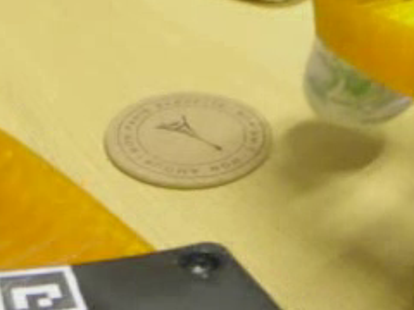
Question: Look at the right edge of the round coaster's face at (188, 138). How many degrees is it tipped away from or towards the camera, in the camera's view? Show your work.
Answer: Normal (right, down, forward): x=0.14, y=-0.74, z=-0.66
Result: 10 degrees away from the camera

